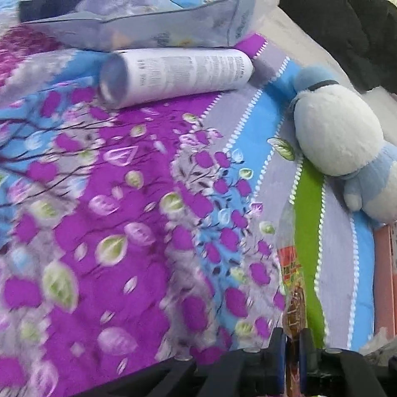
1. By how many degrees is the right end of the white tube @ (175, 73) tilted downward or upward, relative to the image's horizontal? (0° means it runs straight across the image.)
Upward by 4 degrees.
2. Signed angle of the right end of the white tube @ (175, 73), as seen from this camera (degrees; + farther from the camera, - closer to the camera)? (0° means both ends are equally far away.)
45
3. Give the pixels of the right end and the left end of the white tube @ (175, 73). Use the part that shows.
(253, 71) and (99, 82)
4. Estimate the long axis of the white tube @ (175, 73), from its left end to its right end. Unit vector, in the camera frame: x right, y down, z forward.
[0.68, -0.32, 0.66]
